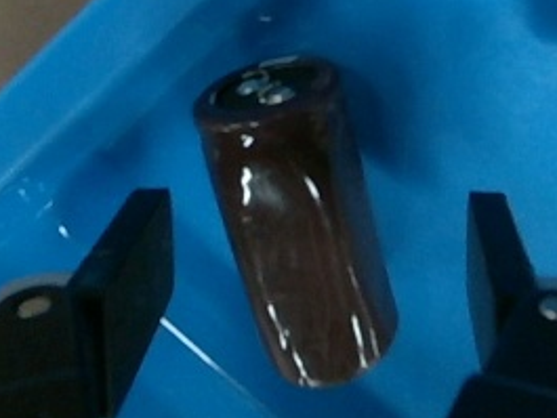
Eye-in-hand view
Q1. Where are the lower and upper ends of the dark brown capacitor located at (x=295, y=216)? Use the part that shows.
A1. (x=342, y=382) and (x=253, y=65)

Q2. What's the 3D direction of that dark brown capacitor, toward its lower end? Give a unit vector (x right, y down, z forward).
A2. x=0.26, y=0.84, z=0.47

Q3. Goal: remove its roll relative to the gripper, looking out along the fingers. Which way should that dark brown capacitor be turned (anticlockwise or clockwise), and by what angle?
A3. Turn it 12 degrees clockwise

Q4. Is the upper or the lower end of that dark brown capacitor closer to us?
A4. The upper end

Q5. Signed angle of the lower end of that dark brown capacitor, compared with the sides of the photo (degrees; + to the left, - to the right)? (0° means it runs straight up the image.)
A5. -16

